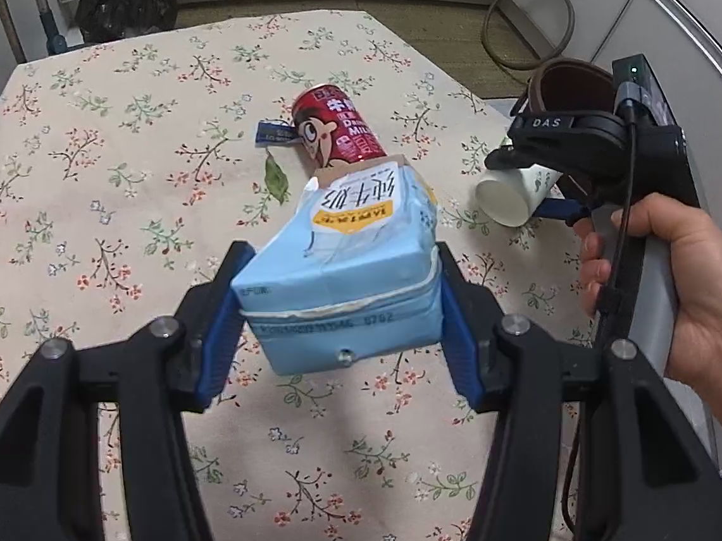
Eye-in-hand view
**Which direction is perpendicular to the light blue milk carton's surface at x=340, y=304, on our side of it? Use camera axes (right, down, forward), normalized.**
x=-0.10, y=0.46, z=-0.88

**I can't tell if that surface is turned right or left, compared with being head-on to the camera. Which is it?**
Left

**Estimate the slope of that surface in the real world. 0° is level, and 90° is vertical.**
50 degrees

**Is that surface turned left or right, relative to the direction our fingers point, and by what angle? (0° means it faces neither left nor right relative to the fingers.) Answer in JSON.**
{"direction": "left", "degrees": 10}

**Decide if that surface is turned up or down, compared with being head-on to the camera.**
Down

